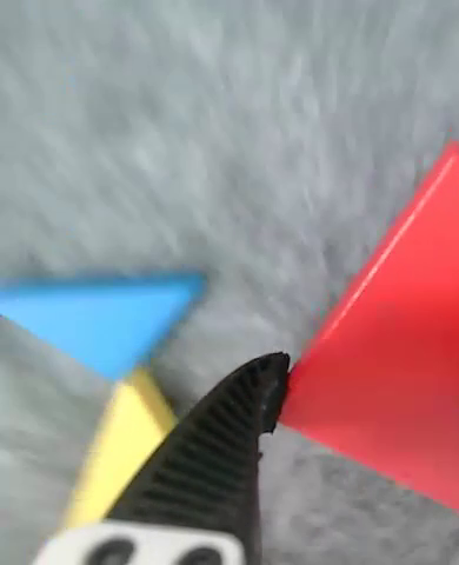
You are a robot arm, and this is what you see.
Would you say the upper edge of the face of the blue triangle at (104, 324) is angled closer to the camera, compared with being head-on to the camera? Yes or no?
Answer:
Yes.
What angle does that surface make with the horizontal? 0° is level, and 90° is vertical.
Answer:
3°.
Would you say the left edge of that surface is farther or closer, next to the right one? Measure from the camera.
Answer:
Farther.
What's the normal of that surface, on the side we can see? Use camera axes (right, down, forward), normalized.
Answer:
(-0.21, 0.47, -0.86)
